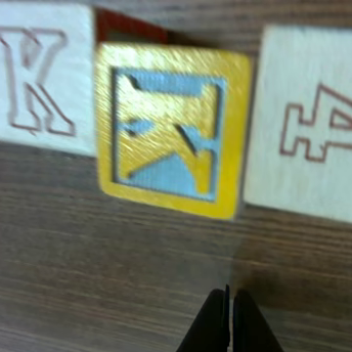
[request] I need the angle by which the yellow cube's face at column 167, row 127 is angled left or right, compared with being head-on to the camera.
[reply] 27° left
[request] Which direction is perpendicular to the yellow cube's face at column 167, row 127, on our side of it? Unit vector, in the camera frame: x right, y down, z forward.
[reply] (-0.43, 0.24, -0.87)
